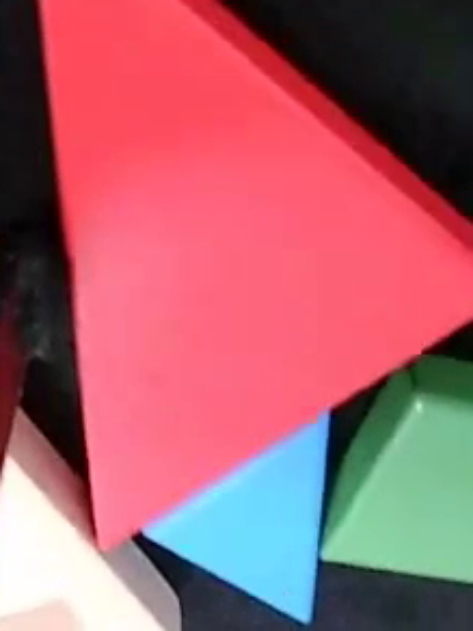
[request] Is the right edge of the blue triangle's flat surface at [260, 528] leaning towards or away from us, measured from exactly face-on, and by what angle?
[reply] away by 5 degrees
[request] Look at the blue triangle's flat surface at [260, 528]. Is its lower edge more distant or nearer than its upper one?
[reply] more distant
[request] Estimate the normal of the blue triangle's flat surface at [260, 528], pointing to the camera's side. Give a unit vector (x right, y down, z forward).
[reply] (0.04, 0.69, -0.73)
